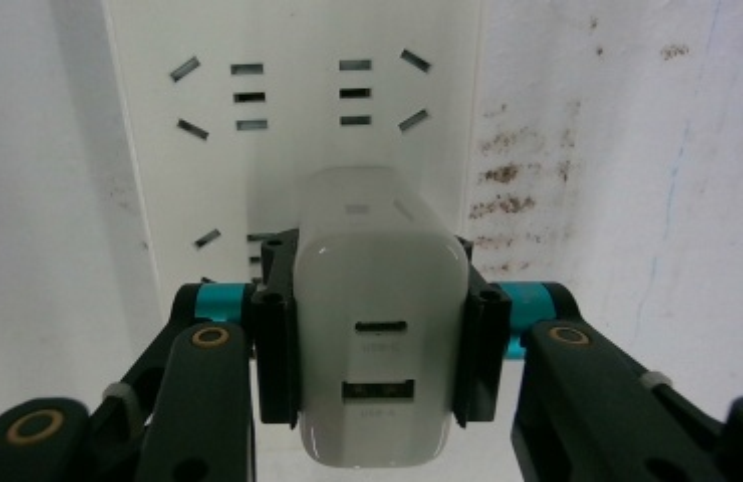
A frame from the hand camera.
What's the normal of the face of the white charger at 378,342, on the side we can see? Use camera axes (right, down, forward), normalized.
(0.13, 0.32, -0.94)
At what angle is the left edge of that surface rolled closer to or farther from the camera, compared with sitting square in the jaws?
1° closer to the camera
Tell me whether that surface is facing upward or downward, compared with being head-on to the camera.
downward
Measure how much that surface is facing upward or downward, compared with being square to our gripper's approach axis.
1° downward
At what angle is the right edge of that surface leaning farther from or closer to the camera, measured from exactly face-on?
9° farther from the camera
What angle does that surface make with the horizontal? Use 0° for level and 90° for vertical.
3°
